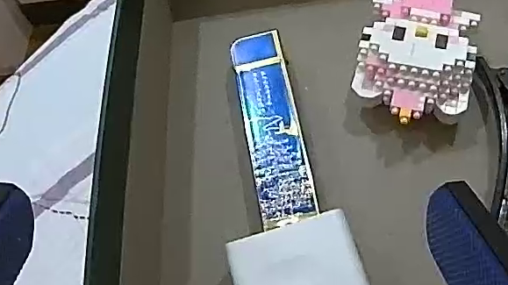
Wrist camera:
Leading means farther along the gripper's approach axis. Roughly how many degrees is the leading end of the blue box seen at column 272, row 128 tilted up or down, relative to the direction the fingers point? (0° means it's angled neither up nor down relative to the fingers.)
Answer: up by 37 deg
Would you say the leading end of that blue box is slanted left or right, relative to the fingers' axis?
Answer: left
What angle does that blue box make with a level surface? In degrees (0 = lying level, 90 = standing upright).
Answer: 1 deg
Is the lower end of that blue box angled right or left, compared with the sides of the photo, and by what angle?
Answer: right by 12 deg
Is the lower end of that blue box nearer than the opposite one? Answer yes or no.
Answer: yes
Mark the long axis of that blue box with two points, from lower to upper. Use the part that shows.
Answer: column 293, row 223 and column 251, row 34
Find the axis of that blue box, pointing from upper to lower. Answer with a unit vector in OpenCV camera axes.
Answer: (0.17, 0.88, -0.44)
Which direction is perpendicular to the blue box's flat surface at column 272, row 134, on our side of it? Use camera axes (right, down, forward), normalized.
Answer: (-0.17, -0.41, -0.89)
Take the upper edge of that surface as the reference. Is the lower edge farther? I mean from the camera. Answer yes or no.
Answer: no
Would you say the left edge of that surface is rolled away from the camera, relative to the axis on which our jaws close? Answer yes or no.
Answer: yes
